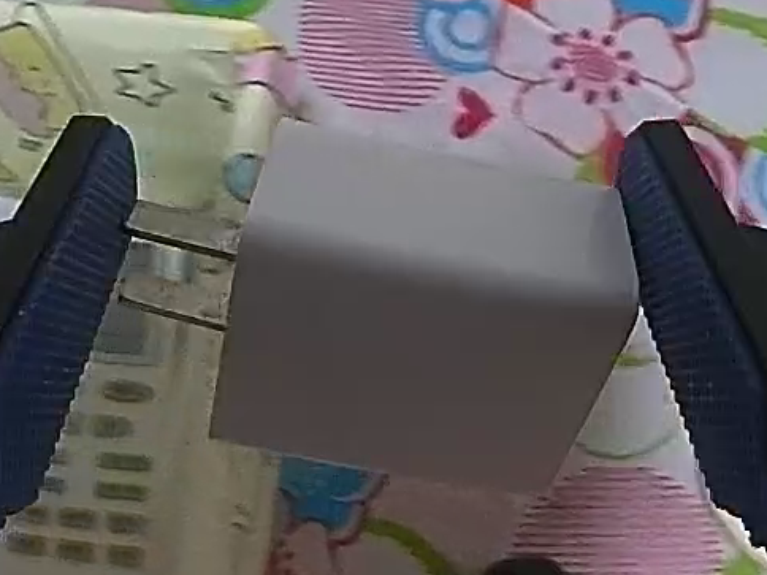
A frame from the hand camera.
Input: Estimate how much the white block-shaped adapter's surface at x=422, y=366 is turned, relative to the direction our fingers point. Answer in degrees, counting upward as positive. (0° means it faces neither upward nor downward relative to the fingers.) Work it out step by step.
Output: Normal (right, down, forward): [-0.10, 0.67, -0.73]
Fingers: [-0.01, -0.62, 0.79]
Result: -5
